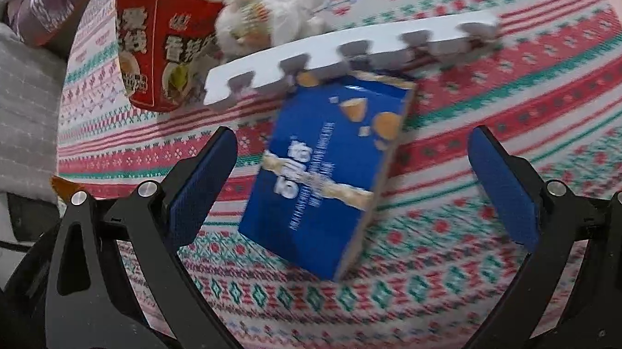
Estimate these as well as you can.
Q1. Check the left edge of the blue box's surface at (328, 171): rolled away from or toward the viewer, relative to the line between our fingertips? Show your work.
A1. Normal (right, down, forward): x=-0.39, y=0.04, z=-0.92
Line between the fingertips: x=0.99, y=0.03, z=-0.14
Result: Away from the viewer

